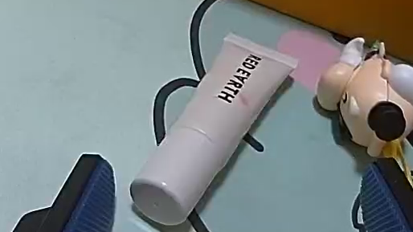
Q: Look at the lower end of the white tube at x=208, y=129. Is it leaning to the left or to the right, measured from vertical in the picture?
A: Left
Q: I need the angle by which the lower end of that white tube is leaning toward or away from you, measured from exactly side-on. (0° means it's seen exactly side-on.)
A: Toward by 43 degrees
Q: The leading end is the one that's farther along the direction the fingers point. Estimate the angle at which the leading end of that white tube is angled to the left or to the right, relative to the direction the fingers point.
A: Right by 24 degrees
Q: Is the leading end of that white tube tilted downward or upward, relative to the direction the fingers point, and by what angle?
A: Up by 18 degrees
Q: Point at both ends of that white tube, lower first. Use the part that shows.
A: x=148, y=218 and x=267, y=39
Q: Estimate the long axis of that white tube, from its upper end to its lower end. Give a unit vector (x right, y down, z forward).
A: x=-0.42, y=0.61, z=-0.67
